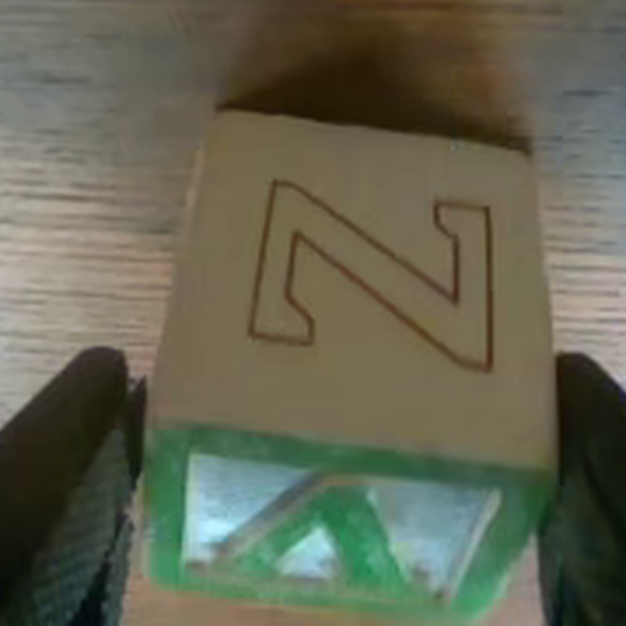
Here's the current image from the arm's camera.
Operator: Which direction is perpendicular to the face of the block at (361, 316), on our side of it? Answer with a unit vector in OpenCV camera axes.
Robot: (0.06, -0.54, -0.84)
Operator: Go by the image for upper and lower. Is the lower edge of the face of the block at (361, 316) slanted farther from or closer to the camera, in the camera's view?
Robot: Closer.
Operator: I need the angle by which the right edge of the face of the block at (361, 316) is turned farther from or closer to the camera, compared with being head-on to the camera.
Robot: 6° farther.
